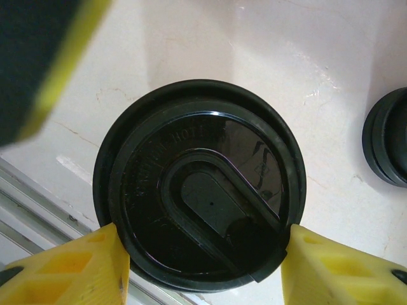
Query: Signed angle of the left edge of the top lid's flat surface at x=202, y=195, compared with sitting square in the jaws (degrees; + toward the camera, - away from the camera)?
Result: 1
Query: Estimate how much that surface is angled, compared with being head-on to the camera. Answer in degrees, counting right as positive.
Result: 1
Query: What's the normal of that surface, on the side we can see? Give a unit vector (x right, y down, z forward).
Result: x=0.01, y=0.01, z=-1.00
